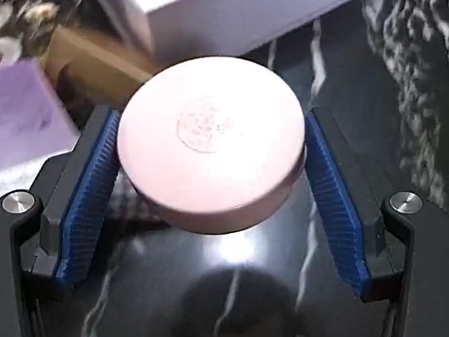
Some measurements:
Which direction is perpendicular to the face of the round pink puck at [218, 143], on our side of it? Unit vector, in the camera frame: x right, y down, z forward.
(-0.10, -0.44, -0.89)

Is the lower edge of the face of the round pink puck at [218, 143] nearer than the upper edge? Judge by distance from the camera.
yes

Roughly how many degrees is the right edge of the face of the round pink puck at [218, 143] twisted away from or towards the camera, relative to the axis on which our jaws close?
7° towards

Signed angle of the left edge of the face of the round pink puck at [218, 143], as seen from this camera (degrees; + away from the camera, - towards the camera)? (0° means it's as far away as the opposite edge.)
7

